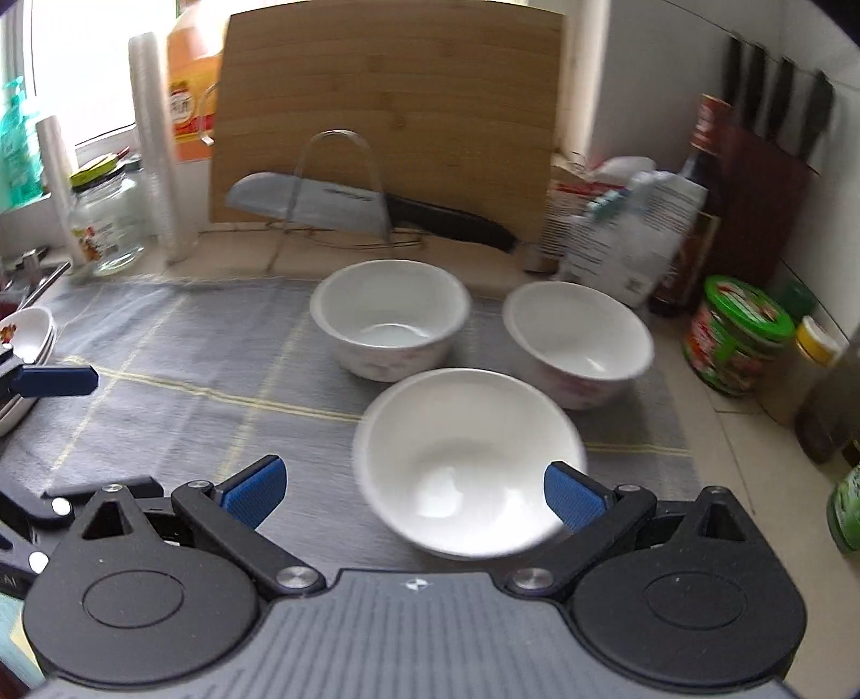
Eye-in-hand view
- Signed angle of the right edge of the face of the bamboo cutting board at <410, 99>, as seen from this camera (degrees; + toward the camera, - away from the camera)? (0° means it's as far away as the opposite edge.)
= 6
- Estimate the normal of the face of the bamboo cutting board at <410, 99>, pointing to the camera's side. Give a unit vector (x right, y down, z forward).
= (-0.06, 0.38, -0.92)
